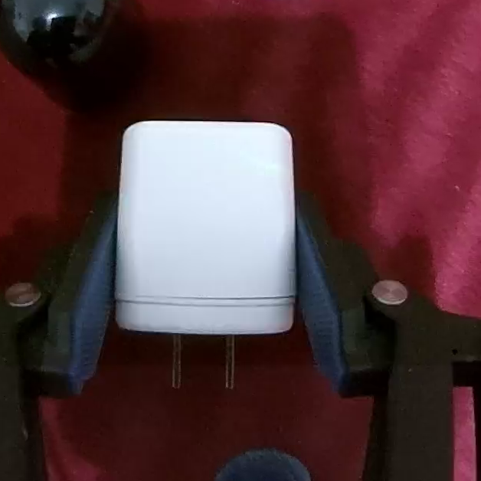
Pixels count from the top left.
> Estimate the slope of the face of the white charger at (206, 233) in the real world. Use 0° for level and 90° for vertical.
4 degrees
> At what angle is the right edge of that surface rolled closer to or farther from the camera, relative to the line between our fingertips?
2 degrees farther from the camera
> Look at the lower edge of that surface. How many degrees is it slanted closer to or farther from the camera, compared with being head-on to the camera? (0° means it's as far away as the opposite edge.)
4 degrees closer to the camera
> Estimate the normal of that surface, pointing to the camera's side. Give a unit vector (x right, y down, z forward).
x=0.10, y=-0.05, z=-0.99
